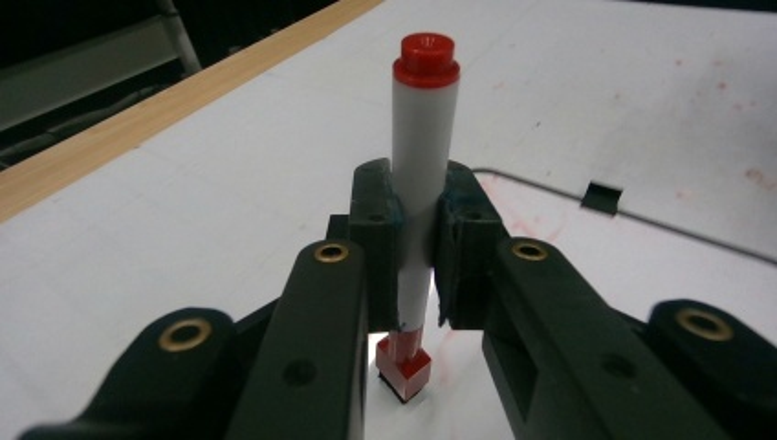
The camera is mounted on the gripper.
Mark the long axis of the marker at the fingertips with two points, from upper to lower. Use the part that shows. (431, 33) and (401, 400)
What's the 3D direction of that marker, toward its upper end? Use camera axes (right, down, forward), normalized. (0.03, -0.86, -0.52)
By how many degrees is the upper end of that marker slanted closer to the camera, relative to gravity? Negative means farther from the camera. -15
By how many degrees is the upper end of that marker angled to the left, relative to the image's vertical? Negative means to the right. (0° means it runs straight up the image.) -5
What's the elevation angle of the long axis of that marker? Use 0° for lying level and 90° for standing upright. 74 degrees
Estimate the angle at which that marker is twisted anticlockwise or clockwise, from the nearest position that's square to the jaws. Clockwise by 2 degrees
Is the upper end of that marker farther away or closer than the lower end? Closer
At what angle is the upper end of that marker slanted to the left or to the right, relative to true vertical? Right by 6 degrees
